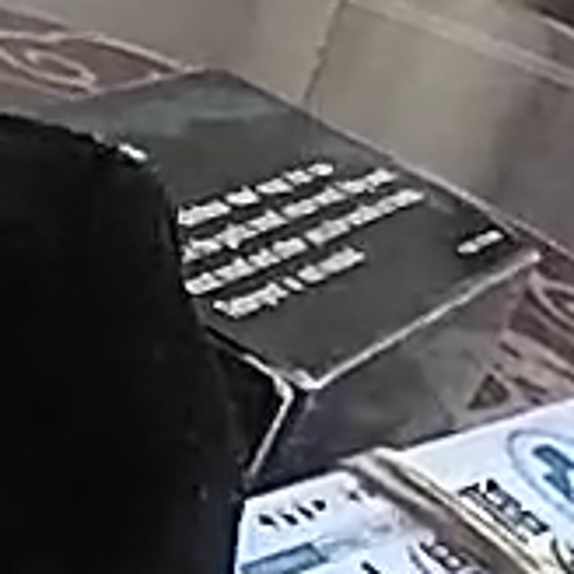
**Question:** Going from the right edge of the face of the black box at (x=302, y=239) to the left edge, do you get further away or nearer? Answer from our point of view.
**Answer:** nearer

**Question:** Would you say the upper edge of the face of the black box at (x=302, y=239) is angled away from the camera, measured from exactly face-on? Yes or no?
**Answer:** yes

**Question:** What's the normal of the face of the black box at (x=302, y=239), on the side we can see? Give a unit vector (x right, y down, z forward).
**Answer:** x=0.40, y=-0.85, z=-0.35

